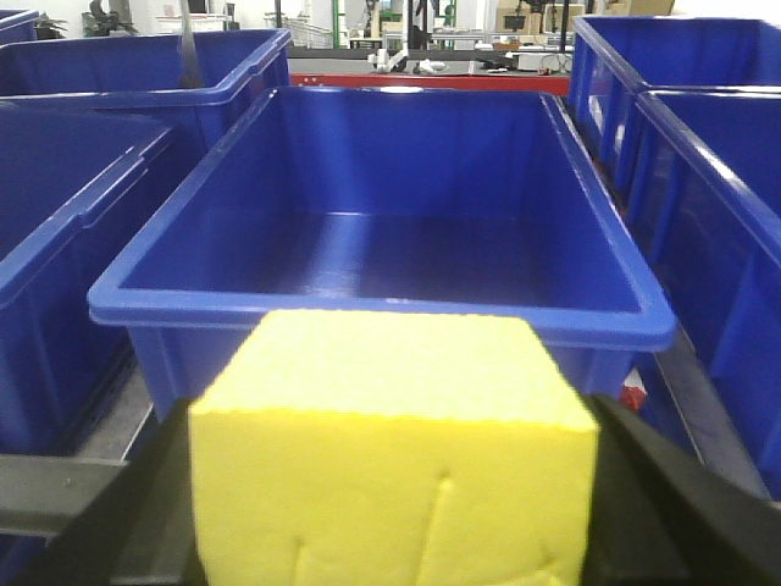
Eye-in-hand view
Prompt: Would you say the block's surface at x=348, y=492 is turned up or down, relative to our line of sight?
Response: down

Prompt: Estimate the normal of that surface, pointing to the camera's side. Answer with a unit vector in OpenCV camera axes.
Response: [-0.02, 0.37, -0.93]

